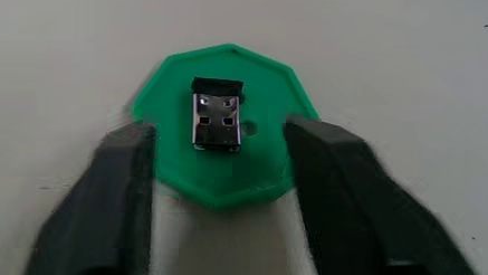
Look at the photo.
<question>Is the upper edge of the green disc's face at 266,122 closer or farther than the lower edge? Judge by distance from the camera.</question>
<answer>farther</answer>
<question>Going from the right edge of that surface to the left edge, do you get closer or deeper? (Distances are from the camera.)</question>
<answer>closer</answer>
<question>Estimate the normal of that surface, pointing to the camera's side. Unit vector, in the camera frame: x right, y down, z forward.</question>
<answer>[0.12, -0.53, -0.84]</answer>
